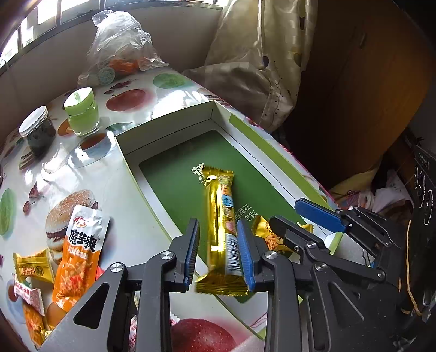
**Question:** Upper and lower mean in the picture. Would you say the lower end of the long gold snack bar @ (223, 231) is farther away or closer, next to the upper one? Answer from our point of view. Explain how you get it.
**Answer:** Ends: lower (227, 296); upper (218, 166)
Axis, upper to lower (right, down, forward): [0.04, 0.65, -0.76]
Result: Closer.

